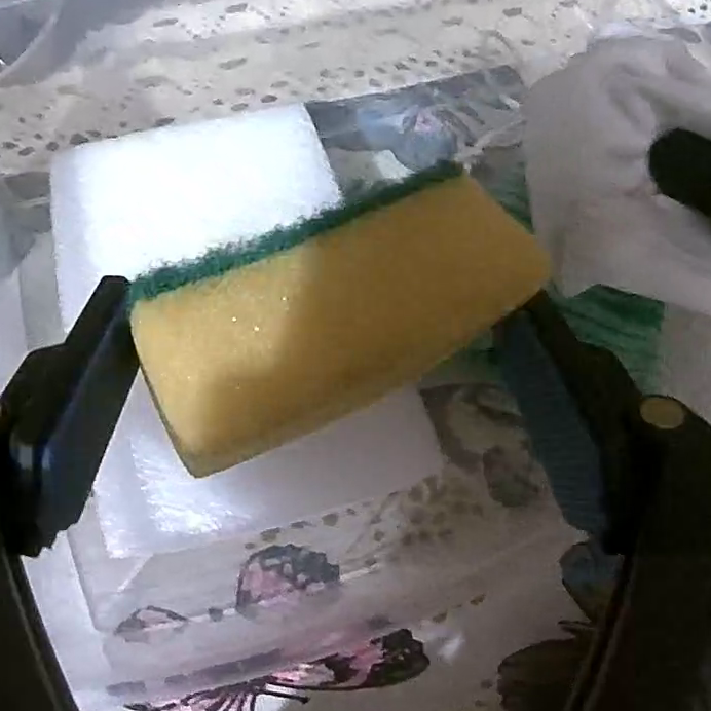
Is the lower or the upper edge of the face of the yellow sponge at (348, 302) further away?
Upper.
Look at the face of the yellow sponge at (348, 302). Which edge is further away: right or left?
Right.
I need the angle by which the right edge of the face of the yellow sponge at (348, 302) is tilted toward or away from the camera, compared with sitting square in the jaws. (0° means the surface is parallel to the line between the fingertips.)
Away by 9°.
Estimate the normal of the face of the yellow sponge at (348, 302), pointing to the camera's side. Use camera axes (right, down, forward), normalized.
x=0.23, y=-0.21, z=-0.95
